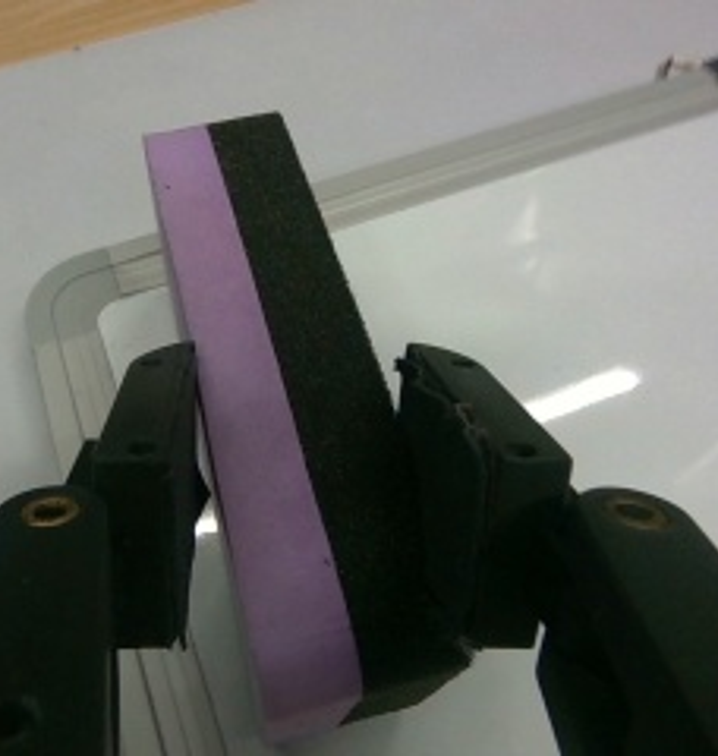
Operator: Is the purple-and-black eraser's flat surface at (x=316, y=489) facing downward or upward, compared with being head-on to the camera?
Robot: Up.
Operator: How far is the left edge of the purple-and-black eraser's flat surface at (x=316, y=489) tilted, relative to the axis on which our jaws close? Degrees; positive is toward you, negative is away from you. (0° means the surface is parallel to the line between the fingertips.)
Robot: 7
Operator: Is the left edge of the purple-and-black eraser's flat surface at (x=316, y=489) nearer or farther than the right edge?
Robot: Nearer.
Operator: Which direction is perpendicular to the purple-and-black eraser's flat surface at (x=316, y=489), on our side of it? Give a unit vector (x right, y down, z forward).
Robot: x=0.28, y=-0.46, z=-0.84
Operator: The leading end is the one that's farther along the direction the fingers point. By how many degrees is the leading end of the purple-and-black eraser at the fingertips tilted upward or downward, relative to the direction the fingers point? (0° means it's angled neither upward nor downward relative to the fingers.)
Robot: 45° up.
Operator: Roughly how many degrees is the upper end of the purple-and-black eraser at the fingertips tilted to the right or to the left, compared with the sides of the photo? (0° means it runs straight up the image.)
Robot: 14° left.
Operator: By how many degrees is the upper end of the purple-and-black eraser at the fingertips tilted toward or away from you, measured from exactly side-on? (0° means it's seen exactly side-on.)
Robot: 29° away.
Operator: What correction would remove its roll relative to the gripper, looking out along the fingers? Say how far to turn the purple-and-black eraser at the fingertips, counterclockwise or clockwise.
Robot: Turn it 15° CW.
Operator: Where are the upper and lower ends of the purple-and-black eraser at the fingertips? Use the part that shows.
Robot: (x=216, y=117) and (x=368, y=724)
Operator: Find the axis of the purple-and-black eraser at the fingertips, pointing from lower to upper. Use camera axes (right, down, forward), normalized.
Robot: x=-0.27, y=-0.87, z=0.42
